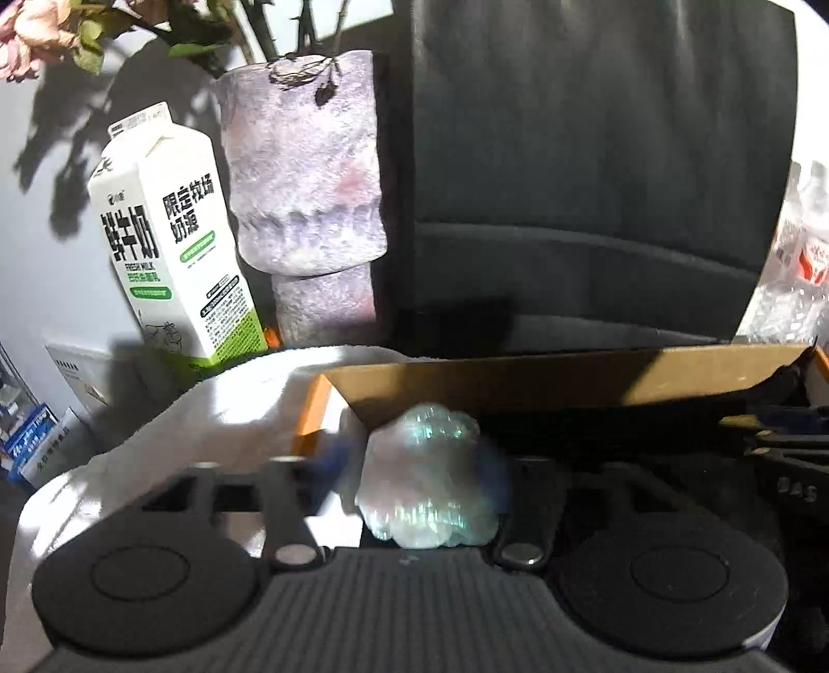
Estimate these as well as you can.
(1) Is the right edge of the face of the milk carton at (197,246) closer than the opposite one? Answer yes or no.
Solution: No.
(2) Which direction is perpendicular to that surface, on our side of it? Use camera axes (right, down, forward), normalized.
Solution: x=0.96, y=0.11, z=-0.24
